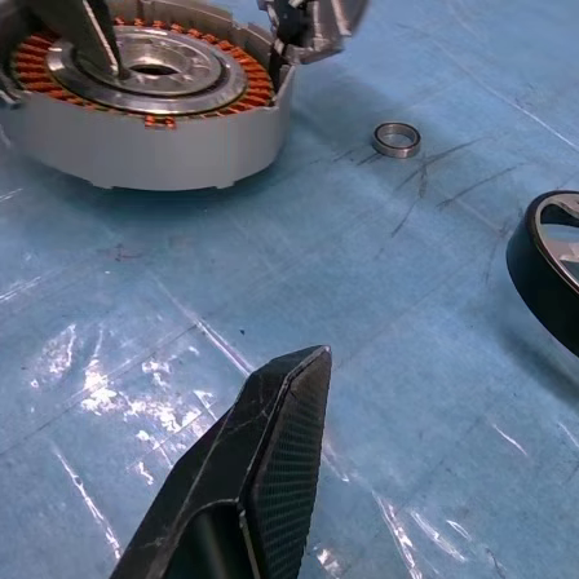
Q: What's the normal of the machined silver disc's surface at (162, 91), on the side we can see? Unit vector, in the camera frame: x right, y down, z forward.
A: x=0.07, y=-0.65, z=-0.76
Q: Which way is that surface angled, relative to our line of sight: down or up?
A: Up
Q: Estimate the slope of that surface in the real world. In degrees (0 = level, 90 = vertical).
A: 6 degrees
